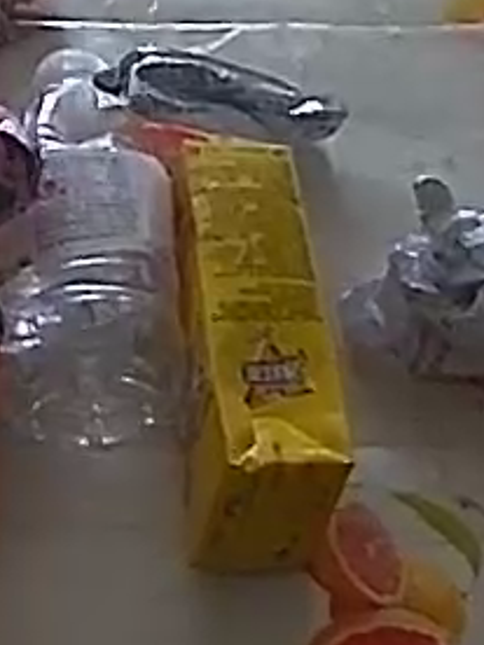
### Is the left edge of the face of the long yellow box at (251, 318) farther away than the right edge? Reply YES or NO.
NO

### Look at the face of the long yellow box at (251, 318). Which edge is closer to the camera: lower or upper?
The lower edge

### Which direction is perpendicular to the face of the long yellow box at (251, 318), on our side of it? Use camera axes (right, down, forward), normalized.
(0.12, -0.61, -0.78)

